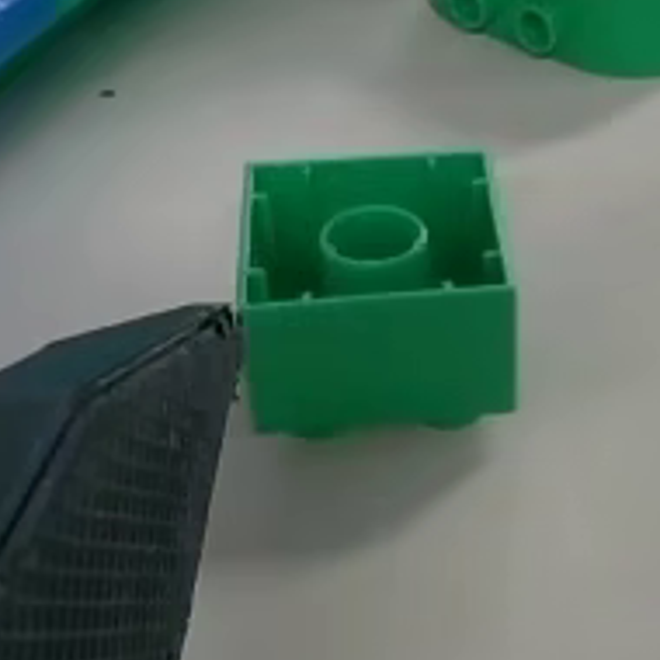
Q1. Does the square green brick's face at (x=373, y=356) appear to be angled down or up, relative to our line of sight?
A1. down

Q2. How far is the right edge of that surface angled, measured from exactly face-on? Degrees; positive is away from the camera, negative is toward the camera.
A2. 0

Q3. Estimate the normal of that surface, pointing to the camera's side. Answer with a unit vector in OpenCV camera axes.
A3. (-0.03, 0.61, -0.79)

